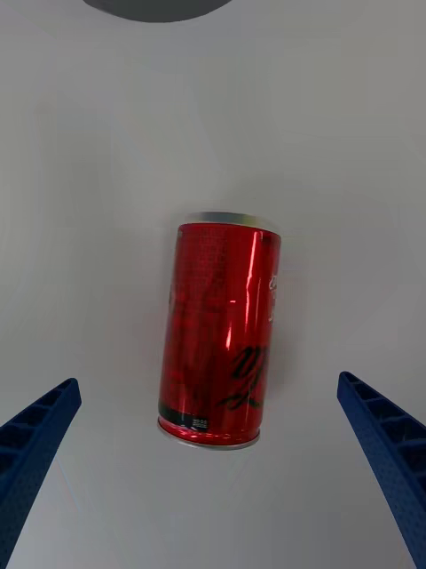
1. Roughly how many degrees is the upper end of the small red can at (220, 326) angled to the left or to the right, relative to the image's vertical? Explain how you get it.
Ends: upper (233, 213); lower (206, 446)
Result: To the right by 6 degrees
